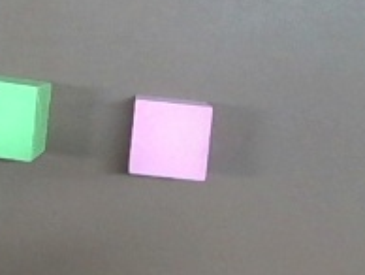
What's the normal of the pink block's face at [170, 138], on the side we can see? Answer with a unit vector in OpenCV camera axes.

[0.01, 0.10, -0.99]

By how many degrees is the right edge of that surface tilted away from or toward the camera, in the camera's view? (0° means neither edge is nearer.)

Toward by 1 deg.

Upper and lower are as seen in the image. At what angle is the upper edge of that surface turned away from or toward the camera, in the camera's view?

Toward by 6 deg.

